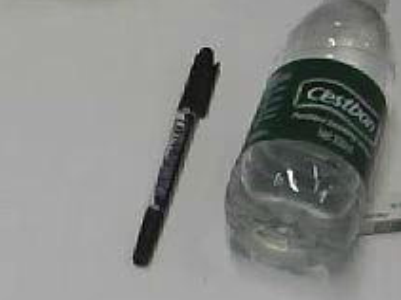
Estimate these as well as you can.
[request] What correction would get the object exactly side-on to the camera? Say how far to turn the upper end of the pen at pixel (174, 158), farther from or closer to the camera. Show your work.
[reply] Ends: upper (212, 49); lower (137, 265)
Axis, lower to upper (right, down, forward): (0.23, -0.72, 0.65)
Result: turn it 41 degrees closer to the camera
